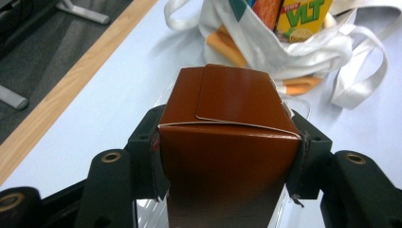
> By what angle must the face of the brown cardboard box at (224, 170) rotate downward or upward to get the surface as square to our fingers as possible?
Turn it 12° up
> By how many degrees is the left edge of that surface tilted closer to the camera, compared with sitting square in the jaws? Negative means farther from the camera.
-3
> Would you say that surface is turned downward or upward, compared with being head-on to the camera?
Down
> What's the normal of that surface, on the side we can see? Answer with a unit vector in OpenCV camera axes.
(-0.05, 0.49, -0.87)
